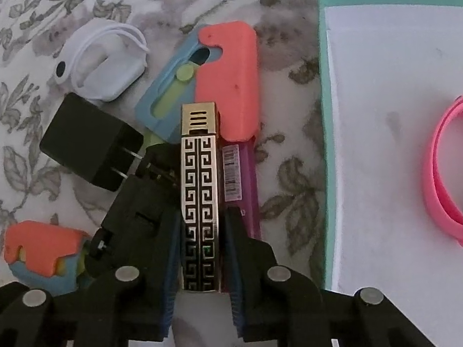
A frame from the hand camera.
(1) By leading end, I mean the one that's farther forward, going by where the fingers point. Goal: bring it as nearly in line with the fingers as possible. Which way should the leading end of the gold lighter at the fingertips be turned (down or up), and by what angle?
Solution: Turn it down by 55°
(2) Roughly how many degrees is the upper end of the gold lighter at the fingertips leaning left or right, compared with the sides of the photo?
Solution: Left by 1°
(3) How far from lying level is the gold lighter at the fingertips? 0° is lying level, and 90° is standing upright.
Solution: 3°
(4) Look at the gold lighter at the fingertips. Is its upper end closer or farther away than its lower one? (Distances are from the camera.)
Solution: Farther away
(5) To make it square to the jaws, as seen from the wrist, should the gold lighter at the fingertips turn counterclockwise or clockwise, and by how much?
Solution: Turn it clockwise by 2°
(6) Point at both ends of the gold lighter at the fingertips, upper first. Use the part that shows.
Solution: [198, 102] and [203, 291]
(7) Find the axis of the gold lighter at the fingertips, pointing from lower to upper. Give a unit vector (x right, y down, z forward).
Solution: [-0.05, -0.97, 0.22]
